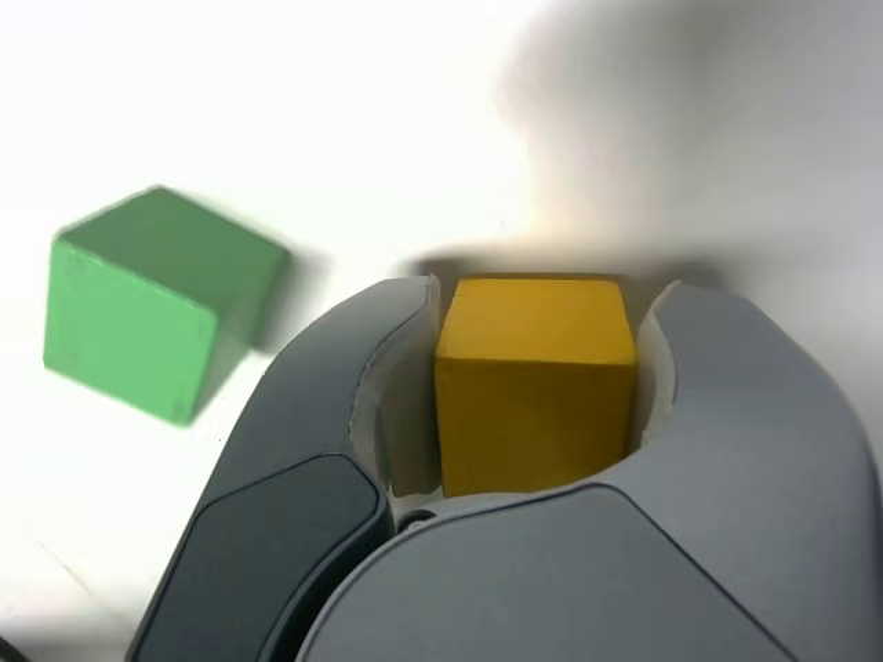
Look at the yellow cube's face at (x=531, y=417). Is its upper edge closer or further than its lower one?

Closer

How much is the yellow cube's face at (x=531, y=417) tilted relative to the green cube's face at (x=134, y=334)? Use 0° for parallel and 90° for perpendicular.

4°

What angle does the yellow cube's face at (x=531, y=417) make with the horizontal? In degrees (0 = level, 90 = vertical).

5°

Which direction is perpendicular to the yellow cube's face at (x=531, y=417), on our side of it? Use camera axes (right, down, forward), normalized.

x=-0.13, y=0.43, z=-0.89

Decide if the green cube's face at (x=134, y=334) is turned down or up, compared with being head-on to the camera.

Down

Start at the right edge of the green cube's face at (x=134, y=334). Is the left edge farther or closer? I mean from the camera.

Farther

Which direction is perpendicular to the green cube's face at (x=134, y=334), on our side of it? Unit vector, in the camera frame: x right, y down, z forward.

x=-0.09, y=0.49, z=-0.87

